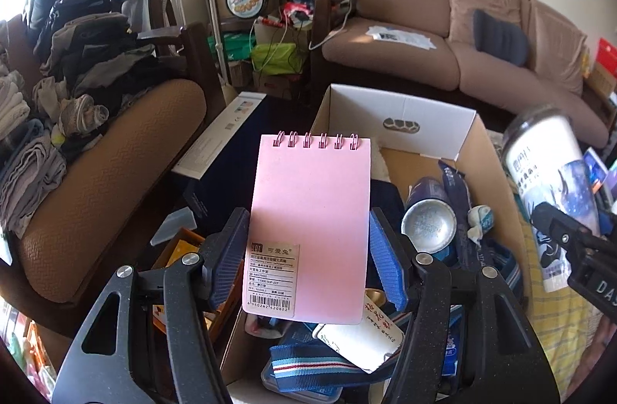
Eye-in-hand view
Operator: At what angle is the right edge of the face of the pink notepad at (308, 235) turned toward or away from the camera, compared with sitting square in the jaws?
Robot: 3 degrees toward.
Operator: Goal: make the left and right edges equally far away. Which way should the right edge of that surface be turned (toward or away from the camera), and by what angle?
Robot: Turn it 1 degree away from the camera.
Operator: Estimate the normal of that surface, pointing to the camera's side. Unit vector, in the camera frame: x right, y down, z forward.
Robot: (-0.02, -0.21, -0.98)
